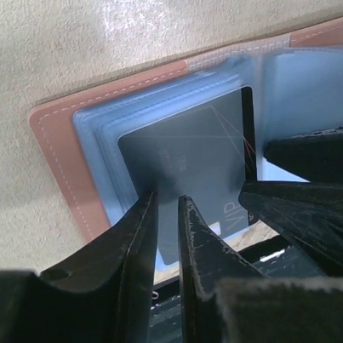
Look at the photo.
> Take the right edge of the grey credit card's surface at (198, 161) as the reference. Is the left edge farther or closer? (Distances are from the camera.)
Closer.
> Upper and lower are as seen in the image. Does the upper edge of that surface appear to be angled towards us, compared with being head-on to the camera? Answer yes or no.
Yes.
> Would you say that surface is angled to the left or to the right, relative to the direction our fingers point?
To the right.
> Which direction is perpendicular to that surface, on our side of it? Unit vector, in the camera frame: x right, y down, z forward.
(0.34, 0.57, -0.75)
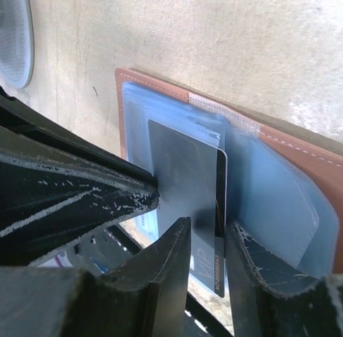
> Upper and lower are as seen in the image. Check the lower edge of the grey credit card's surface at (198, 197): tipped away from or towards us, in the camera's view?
Away from us.
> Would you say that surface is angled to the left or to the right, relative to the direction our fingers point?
To the left.
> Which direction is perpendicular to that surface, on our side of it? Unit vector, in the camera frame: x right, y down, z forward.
(-0.72, 0.32, -0.61)
